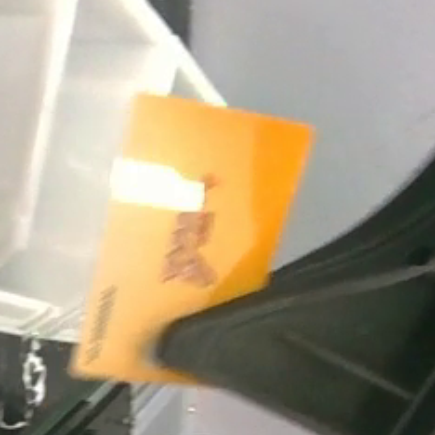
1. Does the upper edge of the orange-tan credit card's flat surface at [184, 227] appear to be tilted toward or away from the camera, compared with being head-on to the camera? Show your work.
Normal (right, down, forward): x=0.35, y=0.26, z=-0.90
Result: toward
